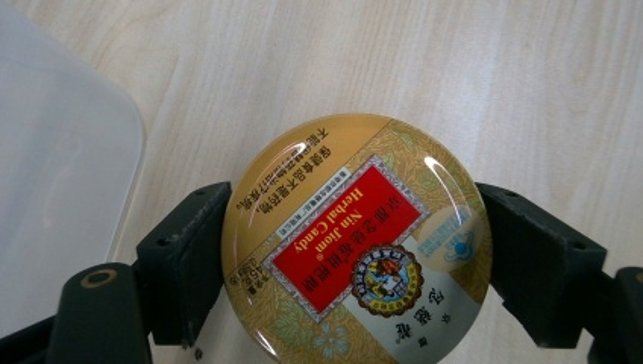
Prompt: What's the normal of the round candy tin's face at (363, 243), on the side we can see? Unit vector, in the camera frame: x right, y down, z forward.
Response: (-0.02, -0.10, -0.99)

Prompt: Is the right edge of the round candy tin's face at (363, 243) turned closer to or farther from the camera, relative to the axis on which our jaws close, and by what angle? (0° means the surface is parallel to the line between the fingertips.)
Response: closer by 1 deg

